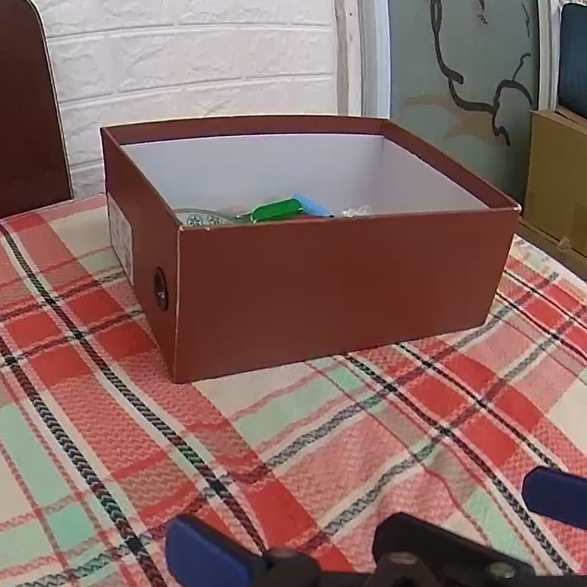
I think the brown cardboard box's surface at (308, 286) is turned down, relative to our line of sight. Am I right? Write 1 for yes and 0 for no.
1

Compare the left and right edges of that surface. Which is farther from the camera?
right

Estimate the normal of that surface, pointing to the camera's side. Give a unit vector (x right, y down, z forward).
(0.44, 0.58, -0.69)

